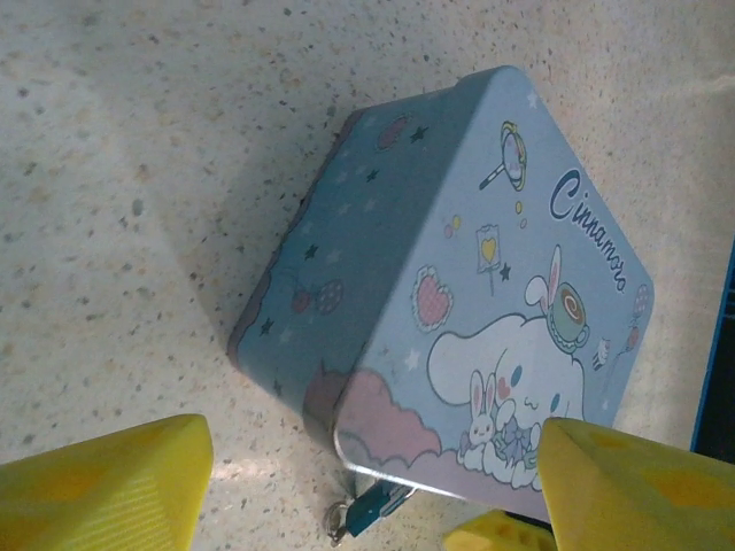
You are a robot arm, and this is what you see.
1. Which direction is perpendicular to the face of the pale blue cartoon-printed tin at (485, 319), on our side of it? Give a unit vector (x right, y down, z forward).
x=0.62, y=0.14, z=-0.77
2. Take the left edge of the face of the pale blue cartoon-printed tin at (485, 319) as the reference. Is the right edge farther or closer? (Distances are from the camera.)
farther
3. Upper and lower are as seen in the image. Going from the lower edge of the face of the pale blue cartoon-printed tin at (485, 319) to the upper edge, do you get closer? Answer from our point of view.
yes
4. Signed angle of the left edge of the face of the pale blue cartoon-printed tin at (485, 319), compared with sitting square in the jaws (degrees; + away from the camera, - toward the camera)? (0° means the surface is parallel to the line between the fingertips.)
-39
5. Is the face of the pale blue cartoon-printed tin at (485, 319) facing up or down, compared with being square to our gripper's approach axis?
up
